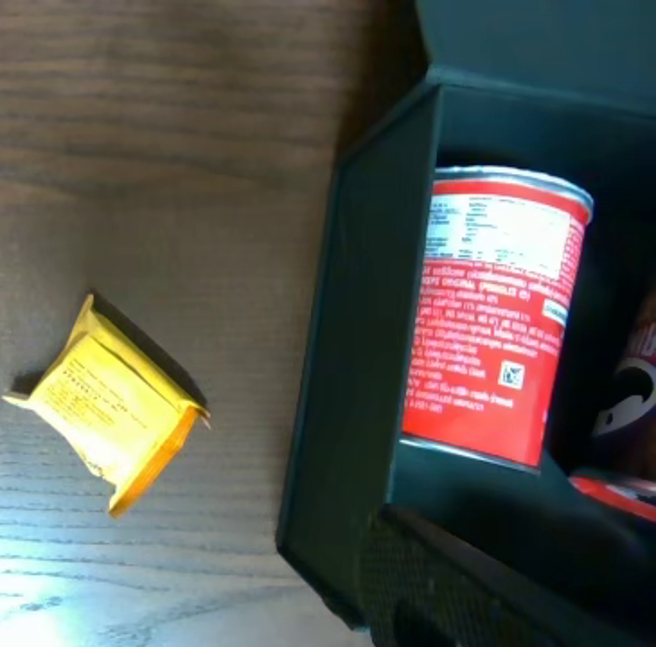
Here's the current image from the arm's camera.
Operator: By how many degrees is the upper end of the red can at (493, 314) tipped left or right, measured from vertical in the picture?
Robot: right by 11 degrees
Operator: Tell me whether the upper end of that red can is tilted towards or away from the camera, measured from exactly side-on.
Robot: away
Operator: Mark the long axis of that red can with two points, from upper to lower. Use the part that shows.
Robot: (521, 166) and (467, 455)
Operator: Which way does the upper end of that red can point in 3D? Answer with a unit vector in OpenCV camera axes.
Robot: x=0.19, y=-0.96, z=0.19
